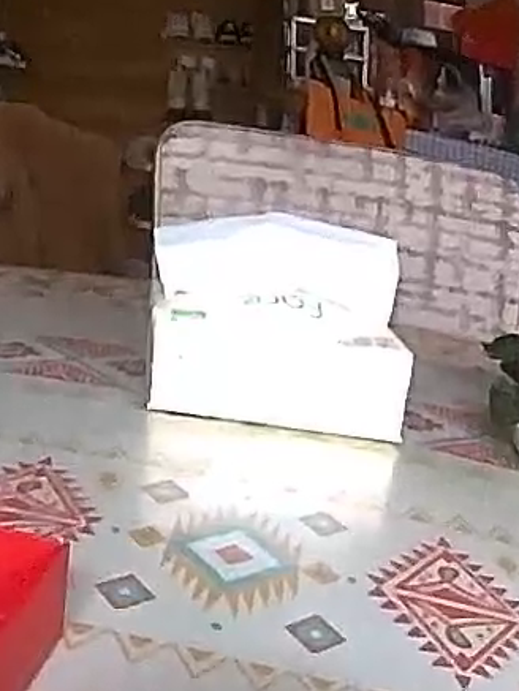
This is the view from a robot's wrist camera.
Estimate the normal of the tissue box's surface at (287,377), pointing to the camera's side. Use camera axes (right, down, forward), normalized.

x=0.12, y=0.27, z=-0.96

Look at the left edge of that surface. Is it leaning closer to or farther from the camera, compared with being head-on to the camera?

Closer

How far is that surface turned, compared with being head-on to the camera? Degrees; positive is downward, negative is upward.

18

